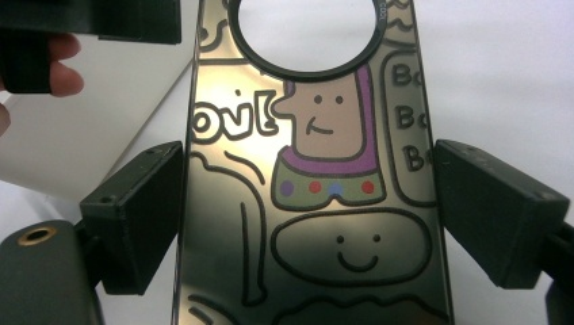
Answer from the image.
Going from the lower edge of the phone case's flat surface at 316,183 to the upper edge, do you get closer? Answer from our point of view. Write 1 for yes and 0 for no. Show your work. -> Normal (right, down, forward): [-0.02, -0.25, -0.97]
Result: 0
